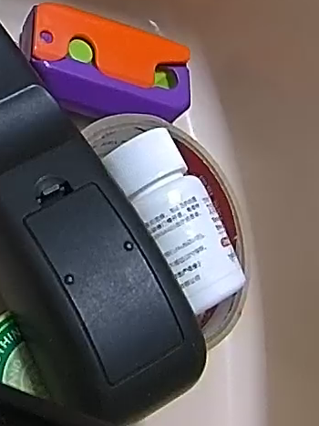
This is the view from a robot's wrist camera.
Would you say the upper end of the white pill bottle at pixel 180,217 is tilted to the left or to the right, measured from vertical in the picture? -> left
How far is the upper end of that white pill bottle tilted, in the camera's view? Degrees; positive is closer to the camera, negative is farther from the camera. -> -2
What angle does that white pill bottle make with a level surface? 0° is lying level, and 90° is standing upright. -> 3°
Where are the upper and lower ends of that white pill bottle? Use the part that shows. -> 130,136 and 226,300
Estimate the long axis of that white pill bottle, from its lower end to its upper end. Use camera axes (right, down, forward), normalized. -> (-0.55, -0.83, 0.05)
